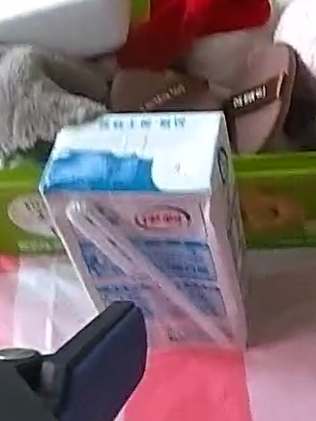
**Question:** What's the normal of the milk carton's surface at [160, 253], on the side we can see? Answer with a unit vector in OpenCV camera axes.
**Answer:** (-0.13, 0.74, -0.66)

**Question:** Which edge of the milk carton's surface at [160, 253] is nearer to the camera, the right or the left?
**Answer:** right

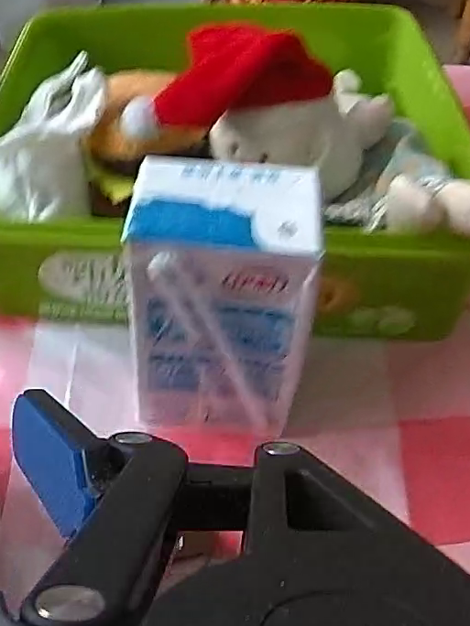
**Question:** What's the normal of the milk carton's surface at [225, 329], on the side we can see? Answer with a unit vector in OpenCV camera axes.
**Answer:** (-0.08, 0.75, -0.66)

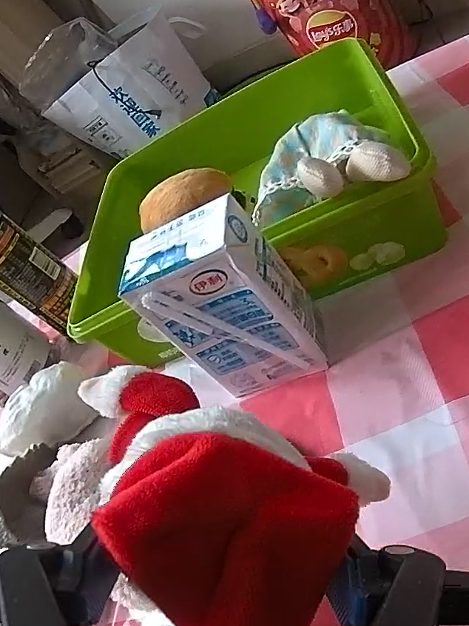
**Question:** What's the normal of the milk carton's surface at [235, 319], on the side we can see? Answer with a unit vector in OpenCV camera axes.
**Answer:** (-0.03, 0.74, -0.68)

